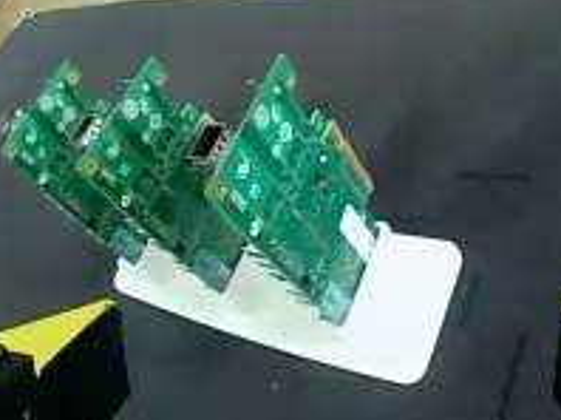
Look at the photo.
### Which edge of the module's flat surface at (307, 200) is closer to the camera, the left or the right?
The left edge

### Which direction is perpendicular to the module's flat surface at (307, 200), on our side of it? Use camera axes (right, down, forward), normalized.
[0.82, 0.15, -0.56]

